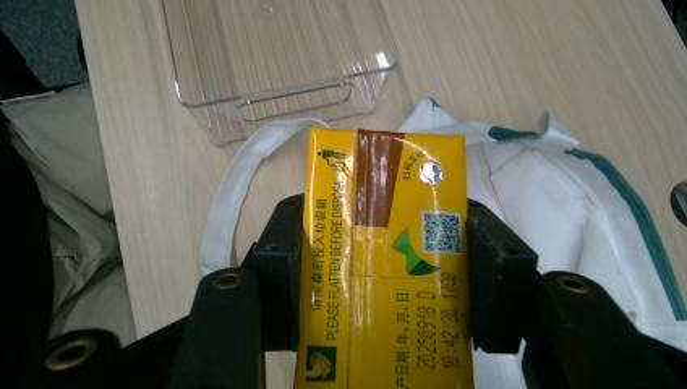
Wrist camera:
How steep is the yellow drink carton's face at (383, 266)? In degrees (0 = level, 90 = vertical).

6 degrees

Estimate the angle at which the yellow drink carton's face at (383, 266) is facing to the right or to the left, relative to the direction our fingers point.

0 degrees

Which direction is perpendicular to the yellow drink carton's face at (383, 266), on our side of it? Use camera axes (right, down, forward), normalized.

x=0.01, y=-0.25, z=-0.97

